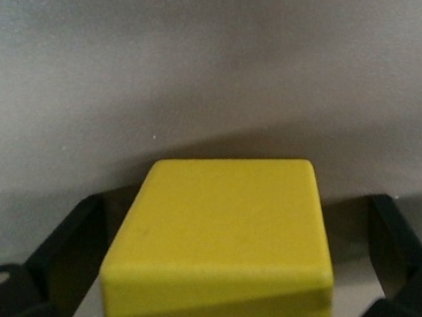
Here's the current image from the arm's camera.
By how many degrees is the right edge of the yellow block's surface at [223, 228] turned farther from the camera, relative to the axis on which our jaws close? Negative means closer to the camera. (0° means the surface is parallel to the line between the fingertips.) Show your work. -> Normal (right, down, forward): (-0.07, -0.85, -0.53)
Line between the fingertips: (0.99, 0.00, -0.12)
Result: 0
